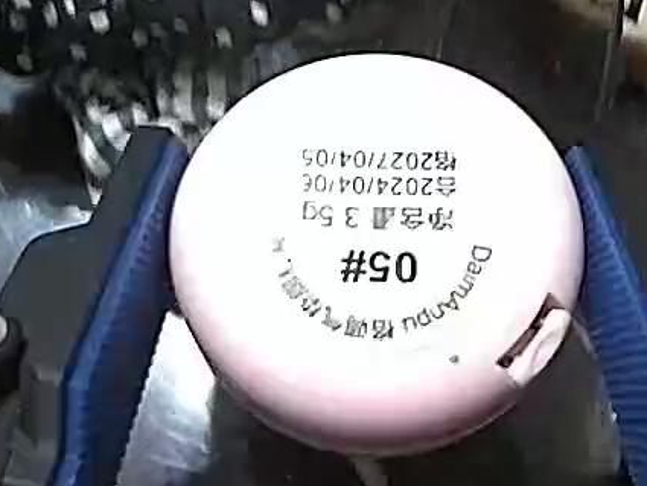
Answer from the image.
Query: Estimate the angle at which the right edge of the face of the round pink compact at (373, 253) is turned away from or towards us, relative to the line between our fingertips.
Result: 1° away from us
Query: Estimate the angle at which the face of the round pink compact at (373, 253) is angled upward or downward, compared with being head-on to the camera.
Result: 18° upward
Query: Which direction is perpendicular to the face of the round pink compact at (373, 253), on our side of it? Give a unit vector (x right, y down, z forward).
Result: x=-0.01, y=-0.32, z=-0.95
